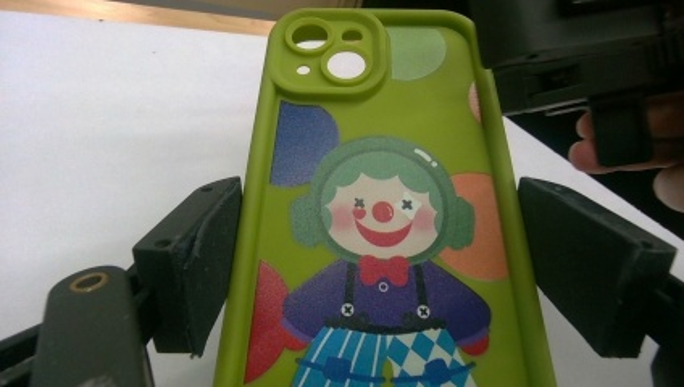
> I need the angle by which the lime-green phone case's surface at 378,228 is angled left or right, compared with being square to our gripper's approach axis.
0 deg.
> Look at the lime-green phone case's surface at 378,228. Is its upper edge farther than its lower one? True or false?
True.
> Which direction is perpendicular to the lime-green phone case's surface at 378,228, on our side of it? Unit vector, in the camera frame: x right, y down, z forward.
[0.00, -0.42, -0.91]
